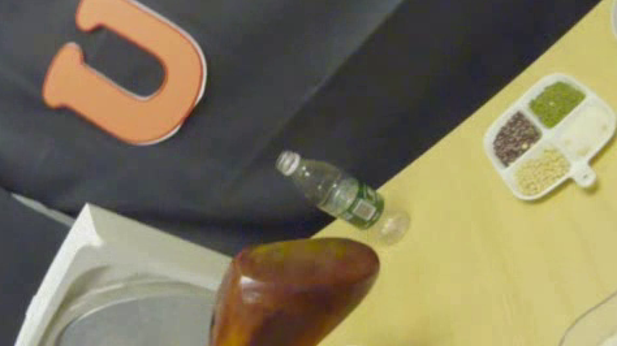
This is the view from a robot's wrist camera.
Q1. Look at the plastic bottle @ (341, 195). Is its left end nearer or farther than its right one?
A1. Nearer.

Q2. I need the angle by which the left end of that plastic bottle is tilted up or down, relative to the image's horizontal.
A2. Up by 31°.

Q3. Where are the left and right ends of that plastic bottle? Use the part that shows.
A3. (278, 158) and (404, 233)

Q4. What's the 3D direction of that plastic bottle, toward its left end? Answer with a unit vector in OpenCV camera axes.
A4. x=-0.80, y=-0.53, z=-0.26

